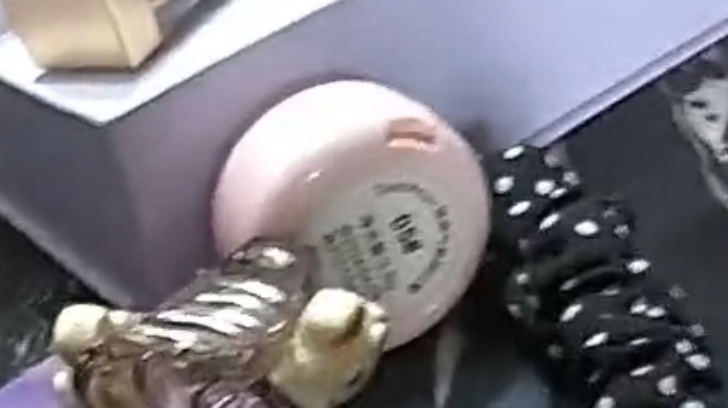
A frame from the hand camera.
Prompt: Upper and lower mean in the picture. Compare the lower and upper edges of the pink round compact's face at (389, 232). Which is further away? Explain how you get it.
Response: Normal (right, down, forward): [0.40, 0.40, -0.82]
Result: The lower edge.

